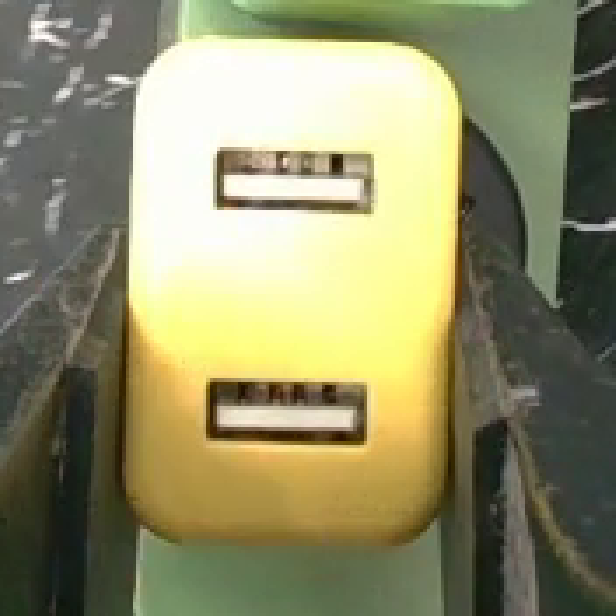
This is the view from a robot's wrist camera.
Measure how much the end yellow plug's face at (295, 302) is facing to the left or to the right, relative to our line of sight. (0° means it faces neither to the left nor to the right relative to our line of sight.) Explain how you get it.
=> Normal (right, down, forward): (0.05, 0.12, -0.99)
Result: 3° right
